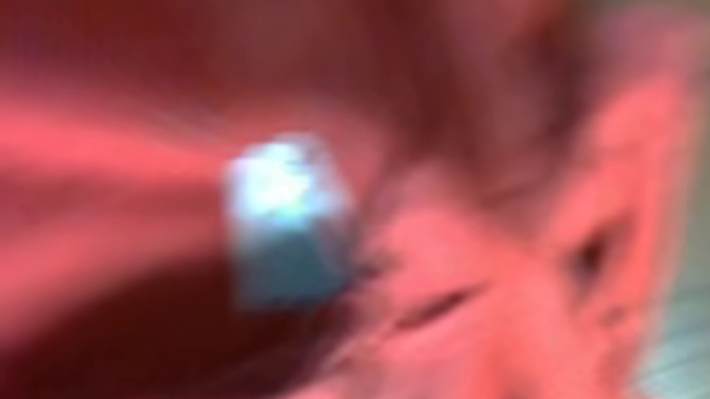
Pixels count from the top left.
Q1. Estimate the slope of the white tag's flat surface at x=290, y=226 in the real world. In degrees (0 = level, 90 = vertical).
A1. 7°.

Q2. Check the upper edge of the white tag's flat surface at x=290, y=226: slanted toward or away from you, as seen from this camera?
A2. Toward me.

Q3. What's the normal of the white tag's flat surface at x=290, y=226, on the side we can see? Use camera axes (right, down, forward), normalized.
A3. (-0.07, 0.12, -0.99)

